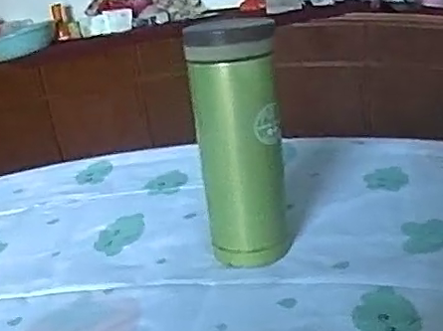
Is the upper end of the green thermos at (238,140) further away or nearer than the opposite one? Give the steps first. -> Ends: upper (228,13); lower (250,268)
Axis, lower to upper (right, down, forward): [-0.11, -0.93, -0.35]
Result: nearer
